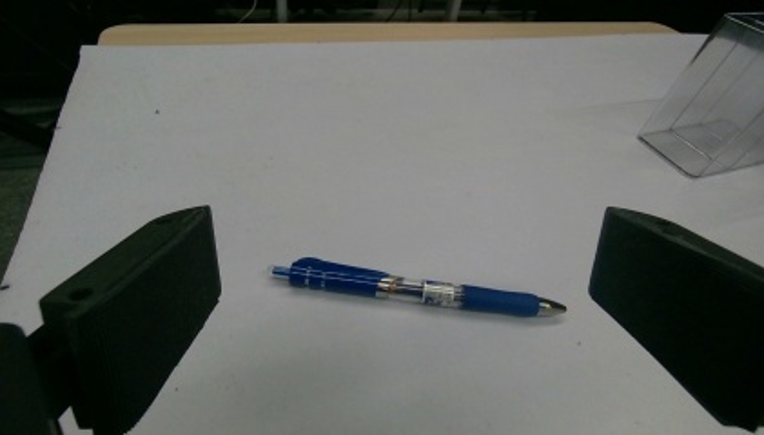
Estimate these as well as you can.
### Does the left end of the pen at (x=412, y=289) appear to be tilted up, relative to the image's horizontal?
yes

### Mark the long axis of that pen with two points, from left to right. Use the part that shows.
(x=271, y=266) and (x=565, y=313)

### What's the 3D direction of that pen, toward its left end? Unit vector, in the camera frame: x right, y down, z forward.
x=-0.99, y=-0.16, z=0.00

